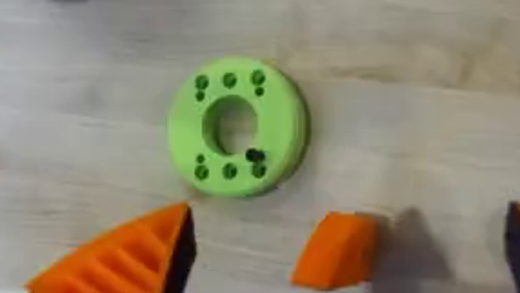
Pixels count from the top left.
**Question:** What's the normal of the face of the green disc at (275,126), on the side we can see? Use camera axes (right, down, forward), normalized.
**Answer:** (-0.38, -0.15, -0.91)

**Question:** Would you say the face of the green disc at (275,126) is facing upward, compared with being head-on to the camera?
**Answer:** yep

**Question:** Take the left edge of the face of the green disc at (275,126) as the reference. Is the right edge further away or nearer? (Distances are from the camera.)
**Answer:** nearer

